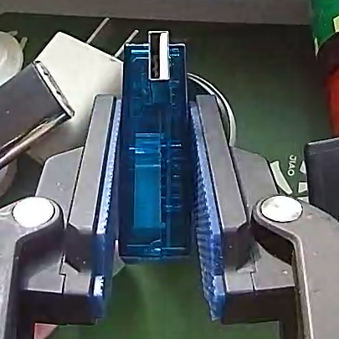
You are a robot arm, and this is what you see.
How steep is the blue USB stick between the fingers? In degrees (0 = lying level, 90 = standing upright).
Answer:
12 deg
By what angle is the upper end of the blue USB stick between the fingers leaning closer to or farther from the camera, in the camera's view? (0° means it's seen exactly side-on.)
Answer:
farther by 13 deg
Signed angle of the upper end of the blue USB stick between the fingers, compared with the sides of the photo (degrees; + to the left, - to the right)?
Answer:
-1
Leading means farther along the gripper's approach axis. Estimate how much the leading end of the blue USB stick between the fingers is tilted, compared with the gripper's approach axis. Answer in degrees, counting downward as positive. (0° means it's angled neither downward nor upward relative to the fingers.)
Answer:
-44
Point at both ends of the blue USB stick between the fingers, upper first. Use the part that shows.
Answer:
[155, 31] and [152, 263]
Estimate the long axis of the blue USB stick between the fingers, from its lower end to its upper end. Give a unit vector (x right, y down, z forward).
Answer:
x=0.00, y=-0.99, z=0.17
